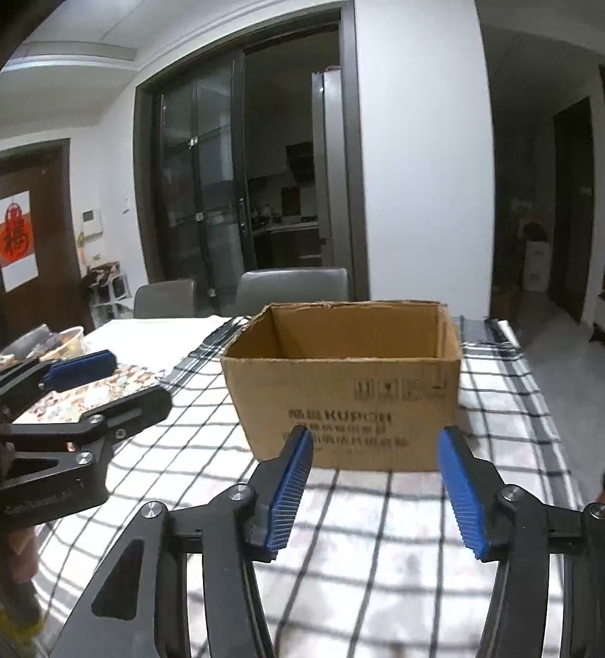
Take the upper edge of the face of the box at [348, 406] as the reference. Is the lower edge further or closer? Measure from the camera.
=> Further
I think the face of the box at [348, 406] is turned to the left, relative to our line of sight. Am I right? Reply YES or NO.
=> YES
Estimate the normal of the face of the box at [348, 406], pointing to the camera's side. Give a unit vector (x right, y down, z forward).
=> [-0.29, 0.44, -0.85]
